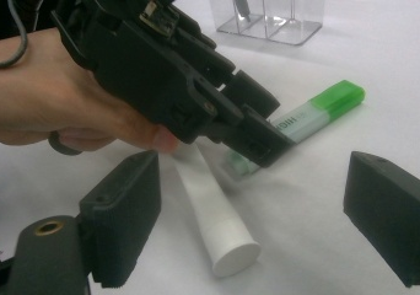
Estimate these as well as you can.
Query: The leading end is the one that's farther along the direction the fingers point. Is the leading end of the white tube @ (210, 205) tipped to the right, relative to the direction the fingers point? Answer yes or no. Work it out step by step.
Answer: Ends: upper (181, 145); lower (242, 269)
Axis, lower to upper (right, down, forward): x=-0.35, y=-0.57, z=0.75
Fingers: x=0.06, y=-0.31, z=0.95
Result: No.
